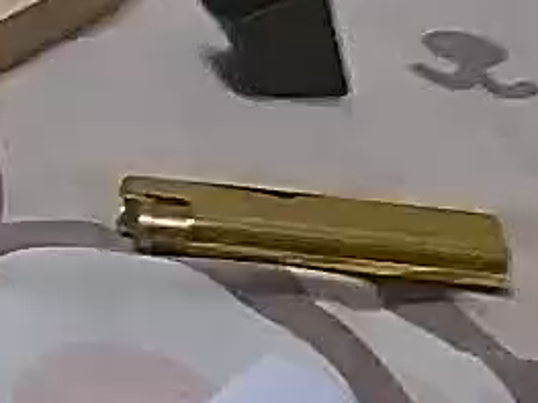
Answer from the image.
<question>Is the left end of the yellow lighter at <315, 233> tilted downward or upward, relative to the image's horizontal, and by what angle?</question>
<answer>7° up</answer>
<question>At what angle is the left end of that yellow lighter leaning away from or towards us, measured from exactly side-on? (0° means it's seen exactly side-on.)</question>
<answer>10° towards</answer>
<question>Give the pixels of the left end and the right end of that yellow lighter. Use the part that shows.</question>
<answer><118, 209> and <511, 259></answer>
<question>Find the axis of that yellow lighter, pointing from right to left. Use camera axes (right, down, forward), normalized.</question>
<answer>[-0.98, -0.12, -0.13]</answer>
